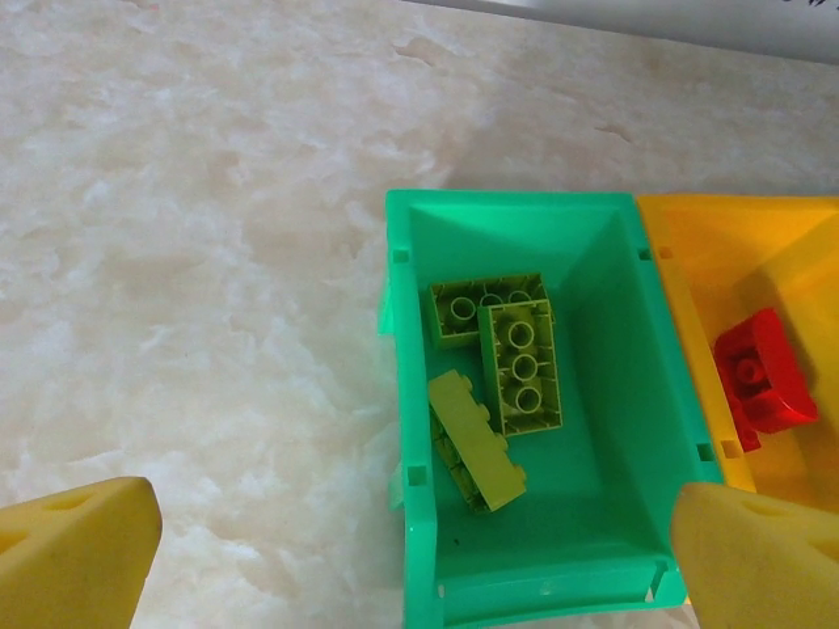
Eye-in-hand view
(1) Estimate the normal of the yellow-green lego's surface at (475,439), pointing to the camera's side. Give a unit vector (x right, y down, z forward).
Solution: (0.12, -0.42, -0.90)
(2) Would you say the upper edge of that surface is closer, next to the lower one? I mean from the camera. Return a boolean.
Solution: false
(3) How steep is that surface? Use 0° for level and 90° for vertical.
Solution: 1 degree
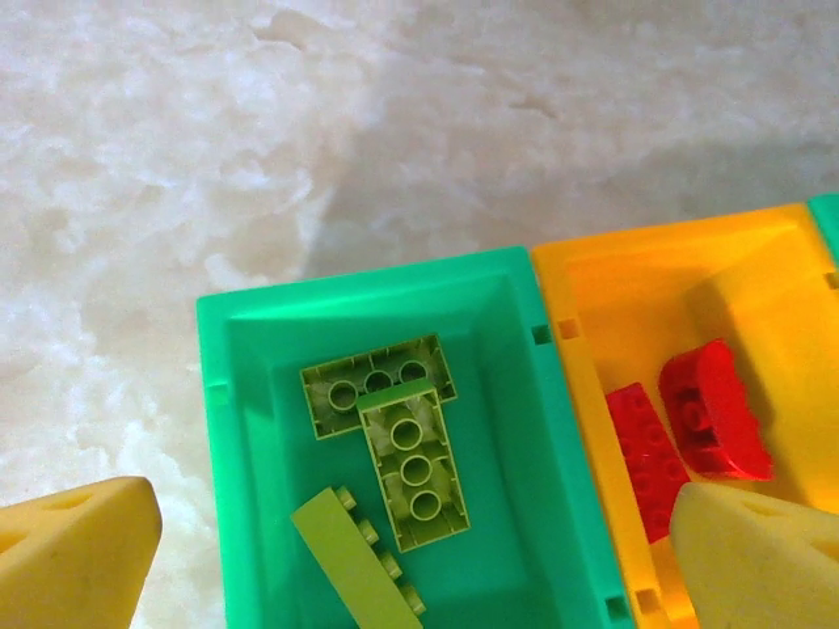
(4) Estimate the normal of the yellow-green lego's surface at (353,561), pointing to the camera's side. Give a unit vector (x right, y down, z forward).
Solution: (0.09, -0.29, -0.95)
